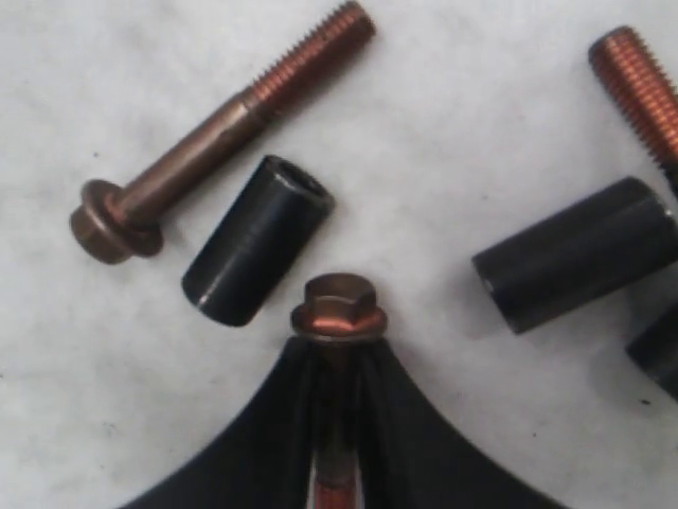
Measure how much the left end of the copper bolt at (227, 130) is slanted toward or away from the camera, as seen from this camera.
away from the camera by 13 deg
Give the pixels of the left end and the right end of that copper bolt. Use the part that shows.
(85, 249) and (365, 13)
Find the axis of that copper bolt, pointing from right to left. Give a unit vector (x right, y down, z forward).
[-0.78, 0.59, 0.19]
